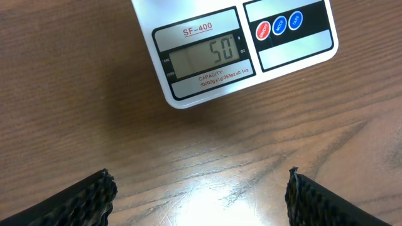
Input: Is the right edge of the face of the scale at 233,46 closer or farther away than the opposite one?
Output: Farther away.
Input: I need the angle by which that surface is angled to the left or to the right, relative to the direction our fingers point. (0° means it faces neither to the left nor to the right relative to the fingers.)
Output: Right by 10°.
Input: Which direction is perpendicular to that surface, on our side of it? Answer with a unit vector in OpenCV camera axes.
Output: x=0.15, y=0.10, z=-0.98
